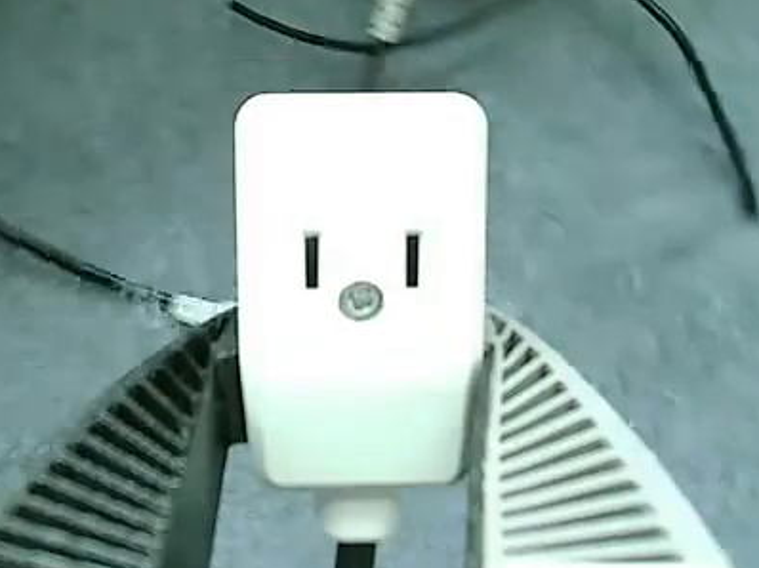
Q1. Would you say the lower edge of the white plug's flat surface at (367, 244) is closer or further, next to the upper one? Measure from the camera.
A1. further

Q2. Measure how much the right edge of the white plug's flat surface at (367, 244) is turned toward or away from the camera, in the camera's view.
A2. 2° away

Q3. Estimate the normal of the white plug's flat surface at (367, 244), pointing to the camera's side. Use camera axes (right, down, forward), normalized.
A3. x=0.04, y=0.19, z=-0.98

